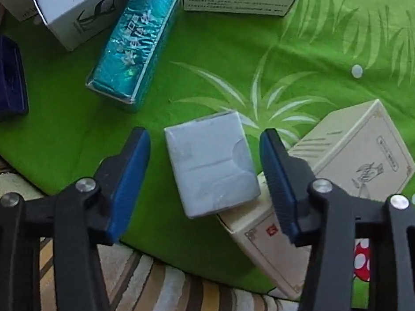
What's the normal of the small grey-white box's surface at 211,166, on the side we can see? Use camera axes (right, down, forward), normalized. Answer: [0.06, 0.00, -1.00]
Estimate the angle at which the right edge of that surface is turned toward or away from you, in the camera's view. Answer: 4 degrees away from me.
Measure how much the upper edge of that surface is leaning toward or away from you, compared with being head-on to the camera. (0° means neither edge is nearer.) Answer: 2 degrees toward me.
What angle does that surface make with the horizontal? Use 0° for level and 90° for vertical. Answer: 3 degrees.
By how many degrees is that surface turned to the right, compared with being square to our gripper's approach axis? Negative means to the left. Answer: 4
